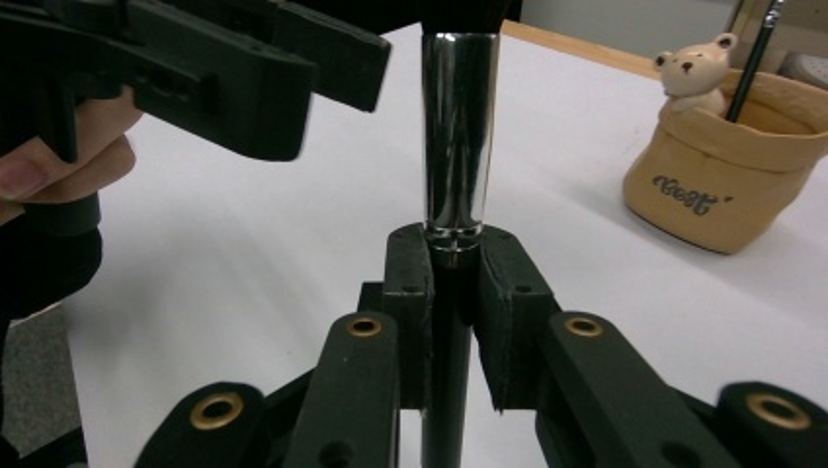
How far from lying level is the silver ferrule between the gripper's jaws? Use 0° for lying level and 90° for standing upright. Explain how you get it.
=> Ends: lower 450,251; upper 468,33
Axis, upper to lower (right, down, forward): x=-0.03, y=0.90, z=0.43
Up: x=-0.06, y=-0.73, z=-0.68
Result: 72 degrees
